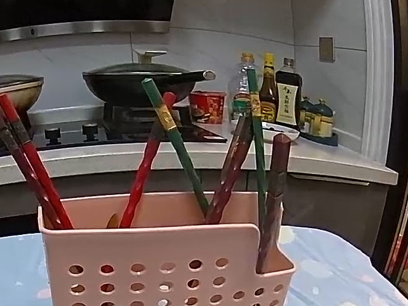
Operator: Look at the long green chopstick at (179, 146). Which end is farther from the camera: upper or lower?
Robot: the lower end
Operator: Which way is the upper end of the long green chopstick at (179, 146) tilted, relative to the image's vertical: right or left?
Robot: left
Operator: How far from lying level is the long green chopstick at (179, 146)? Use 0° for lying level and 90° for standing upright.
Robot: 65°
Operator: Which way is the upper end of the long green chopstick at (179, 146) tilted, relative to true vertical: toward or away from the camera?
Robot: toward the camera
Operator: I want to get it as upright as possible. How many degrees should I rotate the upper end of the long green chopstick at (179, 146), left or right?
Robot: turn it right by 24°
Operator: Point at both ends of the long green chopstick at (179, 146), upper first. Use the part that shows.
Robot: (145, 78) and (208, 216)
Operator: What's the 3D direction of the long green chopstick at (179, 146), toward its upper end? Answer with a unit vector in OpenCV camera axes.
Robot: (-0.33, -0.88, -0.34)
